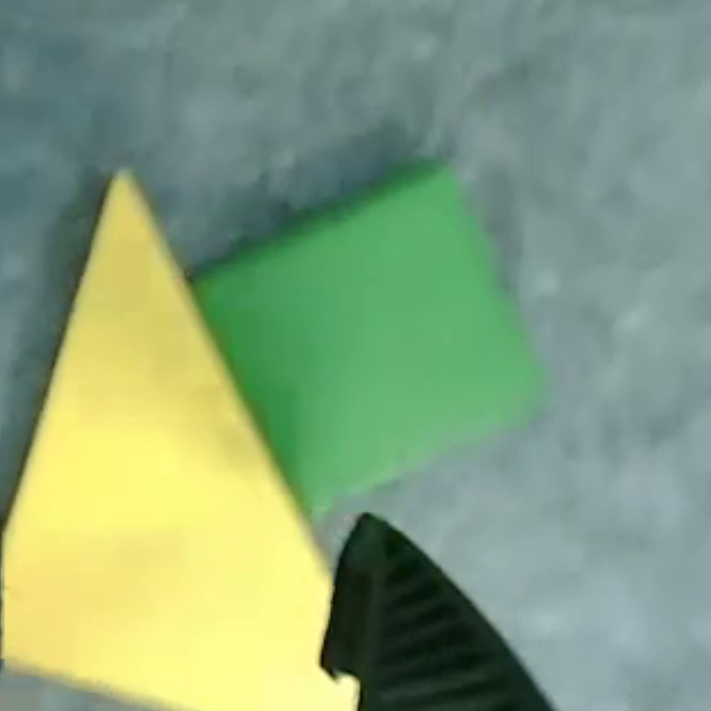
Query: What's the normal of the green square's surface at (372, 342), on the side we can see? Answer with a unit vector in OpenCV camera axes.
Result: [0.24, 0.20, -0.95]
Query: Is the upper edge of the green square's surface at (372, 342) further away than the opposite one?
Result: no
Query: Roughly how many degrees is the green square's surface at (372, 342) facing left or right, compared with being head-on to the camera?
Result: right by 15 deg
